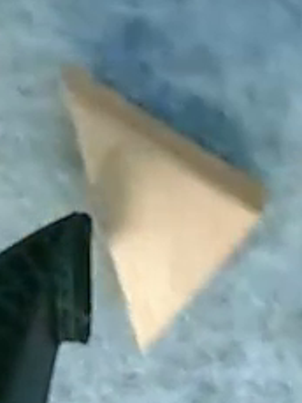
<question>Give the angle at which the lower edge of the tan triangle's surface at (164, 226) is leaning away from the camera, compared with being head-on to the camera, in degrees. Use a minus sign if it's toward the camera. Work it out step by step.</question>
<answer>Normal (right, down, forward): (-0.11, 0.51, -0.86)
Result: 32</answer>
